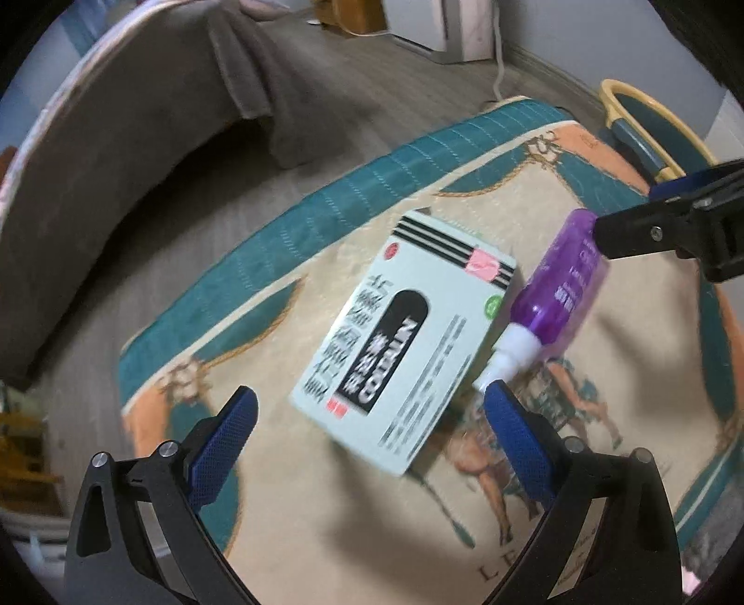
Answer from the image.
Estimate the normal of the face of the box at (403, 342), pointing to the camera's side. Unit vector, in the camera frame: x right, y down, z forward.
(-0.17, -0.32, -0.93)
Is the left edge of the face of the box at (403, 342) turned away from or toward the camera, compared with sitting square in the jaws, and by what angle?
away by 11°
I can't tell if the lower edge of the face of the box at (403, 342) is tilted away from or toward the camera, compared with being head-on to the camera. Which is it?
toward
